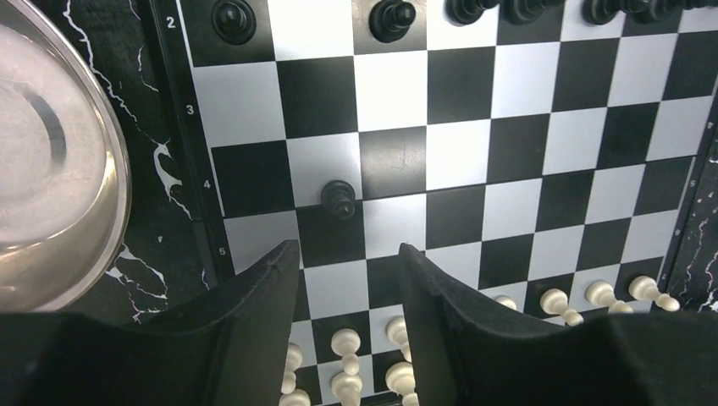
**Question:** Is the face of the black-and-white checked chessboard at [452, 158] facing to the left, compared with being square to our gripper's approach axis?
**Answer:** No.

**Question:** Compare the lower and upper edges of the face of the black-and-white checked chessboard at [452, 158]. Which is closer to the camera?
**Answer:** Upper.

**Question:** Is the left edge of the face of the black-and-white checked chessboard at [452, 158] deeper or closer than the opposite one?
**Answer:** Closer.

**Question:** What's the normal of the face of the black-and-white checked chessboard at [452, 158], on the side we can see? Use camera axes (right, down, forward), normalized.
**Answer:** x=0.20, y=0.36, z=-0.91

